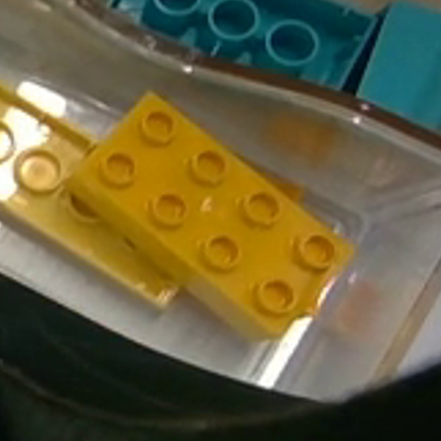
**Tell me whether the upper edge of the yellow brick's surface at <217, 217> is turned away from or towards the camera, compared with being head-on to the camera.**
away

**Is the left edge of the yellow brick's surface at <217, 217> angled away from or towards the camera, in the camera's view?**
towards

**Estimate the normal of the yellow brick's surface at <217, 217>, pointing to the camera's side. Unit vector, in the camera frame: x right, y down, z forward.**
[0.31, -0.13, -0.94]

